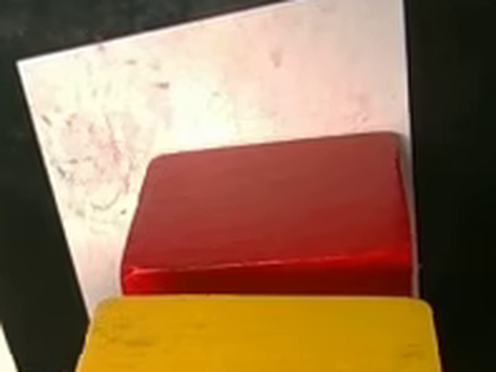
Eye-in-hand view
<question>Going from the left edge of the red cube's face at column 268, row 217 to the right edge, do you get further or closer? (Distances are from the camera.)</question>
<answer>closer</answer>
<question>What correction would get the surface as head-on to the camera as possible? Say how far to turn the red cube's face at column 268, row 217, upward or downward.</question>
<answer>turn it downward by 64 deg</answer>
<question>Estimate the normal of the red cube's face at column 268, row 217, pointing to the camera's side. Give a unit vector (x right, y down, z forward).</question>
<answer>[-0.08, -0.91, -0.41]</answer>
